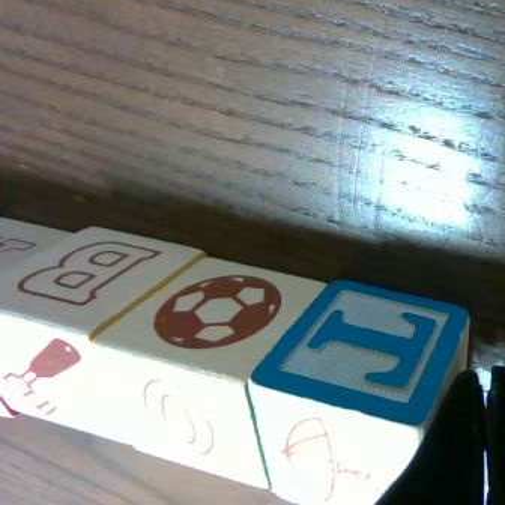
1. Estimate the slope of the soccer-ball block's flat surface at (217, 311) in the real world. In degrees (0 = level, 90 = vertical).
85 deg.
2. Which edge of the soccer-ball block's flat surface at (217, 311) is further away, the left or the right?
Left.
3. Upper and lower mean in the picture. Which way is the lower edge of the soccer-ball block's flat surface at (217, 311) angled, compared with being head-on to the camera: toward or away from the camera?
Toward.
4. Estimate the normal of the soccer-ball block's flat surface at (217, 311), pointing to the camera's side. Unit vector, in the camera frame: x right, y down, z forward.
(-0.20, -0.79, -0.58)
